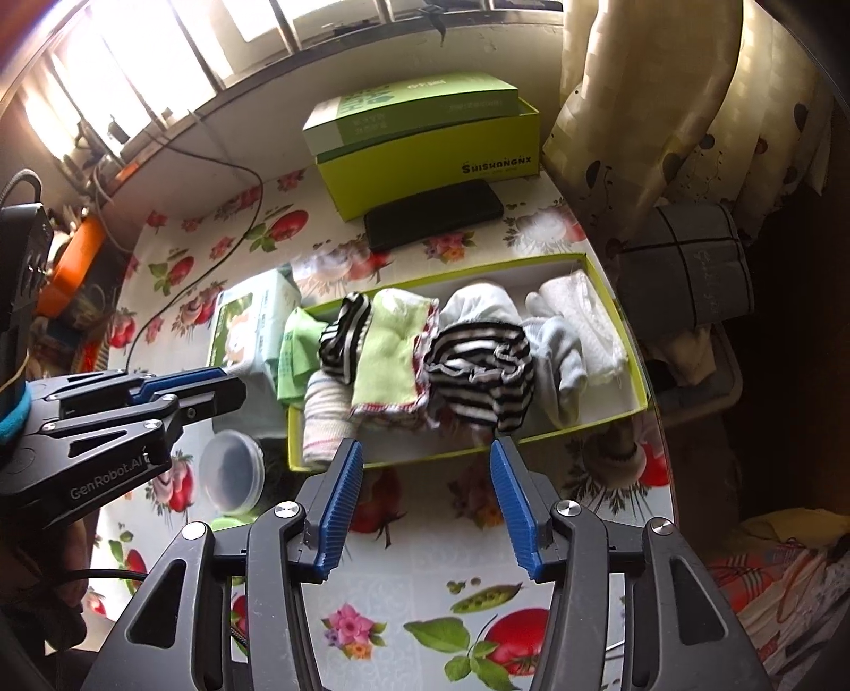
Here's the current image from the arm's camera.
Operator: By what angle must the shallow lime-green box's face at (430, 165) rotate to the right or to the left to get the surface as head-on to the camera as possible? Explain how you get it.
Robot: Normal (right, down, forward): [0.19, 0.86, -0.48]
Result: turn it 13° left
